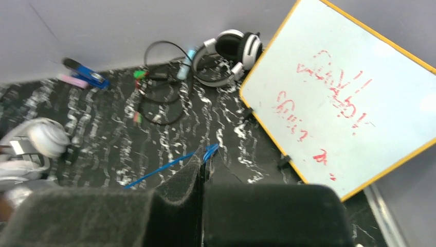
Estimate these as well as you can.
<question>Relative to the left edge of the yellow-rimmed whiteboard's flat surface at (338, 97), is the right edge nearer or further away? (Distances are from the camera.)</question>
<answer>Nearer.</answer>
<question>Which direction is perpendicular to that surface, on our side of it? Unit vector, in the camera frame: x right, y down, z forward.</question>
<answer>(-0.76, 0.02, -0.65)</answer>
